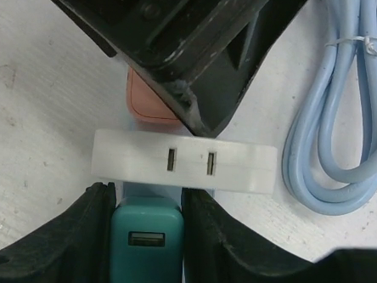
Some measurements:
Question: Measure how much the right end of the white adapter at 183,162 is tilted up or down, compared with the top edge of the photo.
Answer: 8° down

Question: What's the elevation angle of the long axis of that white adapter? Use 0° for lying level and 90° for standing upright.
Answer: 9°

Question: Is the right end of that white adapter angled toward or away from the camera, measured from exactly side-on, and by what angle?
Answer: 6° away from the camera

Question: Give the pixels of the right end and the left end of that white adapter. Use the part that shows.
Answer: 276,175 and 92,150

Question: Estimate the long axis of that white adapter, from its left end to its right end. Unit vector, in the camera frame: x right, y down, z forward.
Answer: [0.98, 0.13, 0.11]

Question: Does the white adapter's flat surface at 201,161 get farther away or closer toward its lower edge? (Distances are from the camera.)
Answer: Farther away

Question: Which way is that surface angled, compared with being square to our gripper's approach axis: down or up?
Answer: Up

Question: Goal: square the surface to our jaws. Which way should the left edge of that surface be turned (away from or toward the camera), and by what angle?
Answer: Turn it 2° away from the camera

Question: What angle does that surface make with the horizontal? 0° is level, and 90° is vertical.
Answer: 13°

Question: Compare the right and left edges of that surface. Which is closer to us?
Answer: The left edge

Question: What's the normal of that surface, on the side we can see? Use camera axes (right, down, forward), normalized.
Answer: [0.13, 0.09, -0.99]

